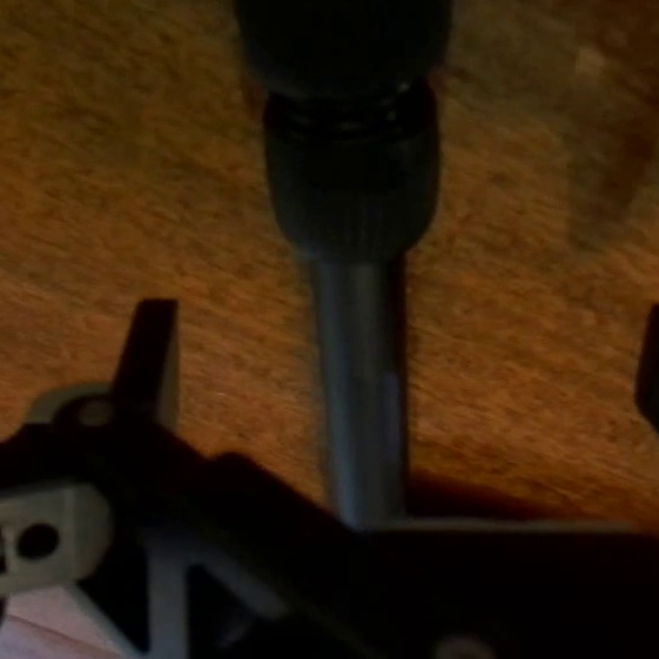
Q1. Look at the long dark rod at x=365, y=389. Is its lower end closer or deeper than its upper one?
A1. Deeper.

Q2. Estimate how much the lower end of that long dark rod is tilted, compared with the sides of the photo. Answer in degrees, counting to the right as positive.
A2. 4

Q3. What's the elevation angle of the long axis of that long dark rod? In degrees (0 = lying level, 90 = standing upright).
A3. 2°.

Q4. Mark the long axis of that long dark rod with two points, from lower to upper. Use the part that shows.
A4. x=375, y=527 and x=355, y=258

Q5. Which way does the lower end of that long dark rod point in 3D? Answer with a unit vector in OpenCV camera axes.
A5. [0.07, 0.68, 0.73]

